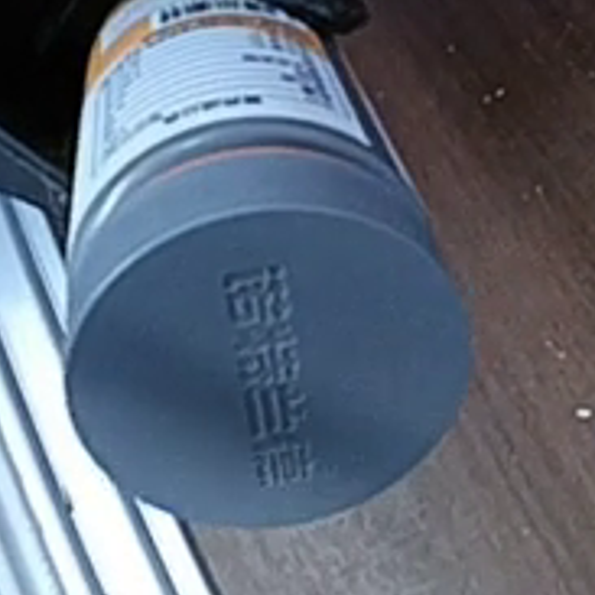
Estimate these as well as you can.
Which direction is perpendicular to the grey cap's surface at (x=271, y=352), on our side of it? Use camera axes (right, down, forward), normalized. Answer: (0.14, 0.47, -0.87)
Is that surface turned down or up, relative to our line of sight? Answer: Down.
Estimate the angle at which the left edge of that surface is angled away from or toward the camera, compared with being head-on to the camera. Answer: Toward by 8 degrees.
